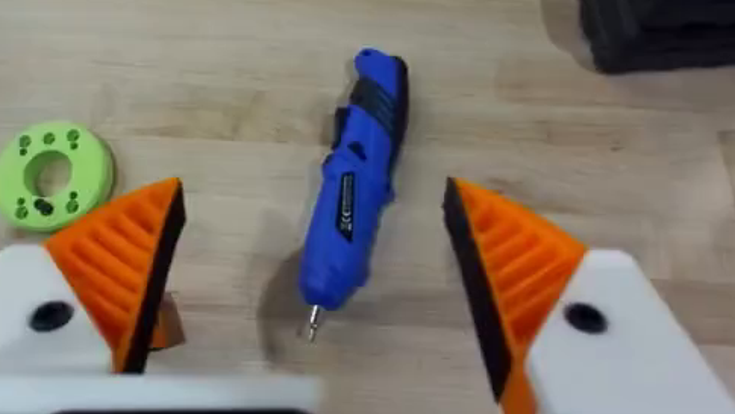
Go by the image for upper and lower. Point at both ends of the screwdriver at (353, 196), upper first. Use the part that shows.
(391, 53) and (314, 341)

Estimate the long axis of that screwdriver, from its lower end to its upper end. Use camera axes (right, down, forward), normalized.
x=0.24, y=-0.93, z=0.26

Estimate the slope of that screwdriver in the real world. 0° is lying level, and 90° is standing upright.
2 degrees

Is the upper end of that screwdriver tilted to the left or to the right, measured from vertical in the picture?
to the right

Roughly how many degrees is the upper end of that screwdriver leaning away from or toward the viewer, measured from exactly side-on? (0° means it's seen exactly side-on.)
17 degrees away from the viewer

